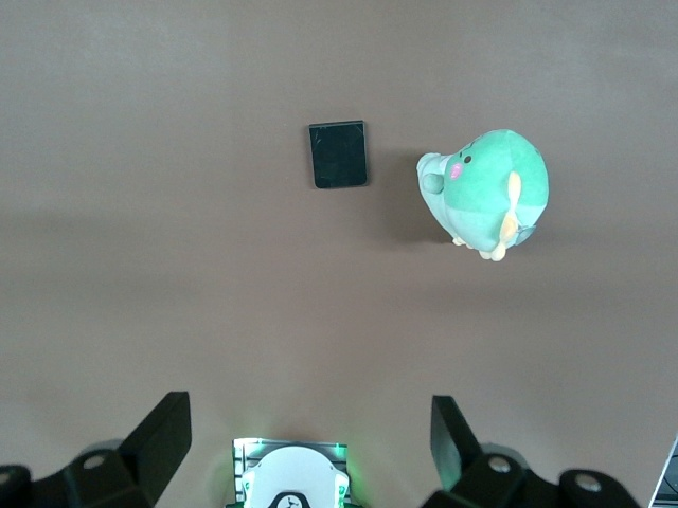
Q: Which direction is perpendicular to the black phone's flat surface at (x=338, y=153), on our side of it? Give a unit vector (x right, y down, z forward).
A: [-0.02, 0.33, -0.94]
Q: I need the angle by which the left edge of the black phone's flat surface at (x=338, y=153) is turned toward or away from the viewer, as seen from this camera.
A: 1 deg away
